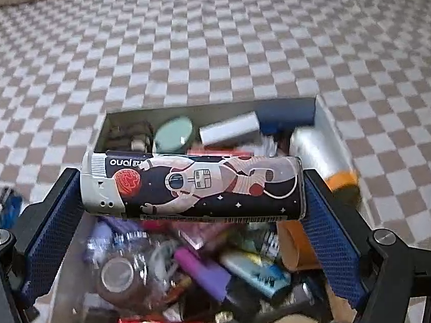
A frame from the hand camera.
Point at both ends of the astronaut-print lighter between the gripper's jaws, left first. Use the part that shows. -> (80, 180) and (305, 189)
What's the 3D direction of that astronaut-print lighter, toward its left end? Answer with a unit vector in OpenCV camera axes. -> x=-1.00, y=-0.03, z=-0.06
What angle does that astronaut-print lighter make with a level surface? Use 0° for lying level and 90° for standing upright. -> 7 degrees
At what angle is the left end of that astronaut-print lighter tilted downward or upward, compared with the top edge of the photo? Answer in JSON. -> {"direction": "up", "degrees": 2}
